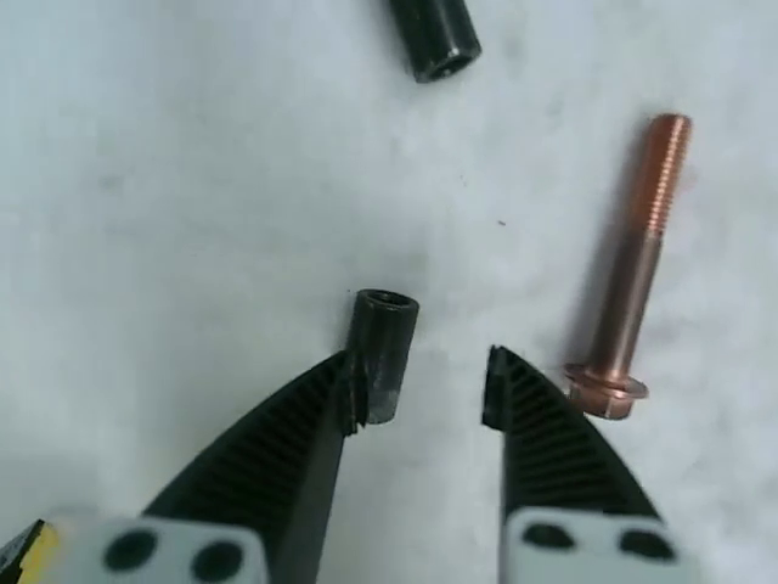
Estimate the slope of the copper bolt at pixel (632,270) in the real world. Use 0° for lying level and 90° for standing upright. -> 3 degrees.
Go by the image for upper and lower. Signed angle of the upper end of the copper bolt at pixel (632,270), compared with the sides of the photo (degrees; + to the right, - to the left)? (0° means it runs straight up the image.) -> 14
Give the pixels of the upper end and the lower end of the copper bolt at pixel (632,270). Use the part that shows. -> (671,113) and (596,416)
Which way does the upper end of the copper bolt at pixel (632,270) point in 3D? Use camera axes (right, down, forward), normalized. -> x=0.18, y=-0.97, z=-0.14
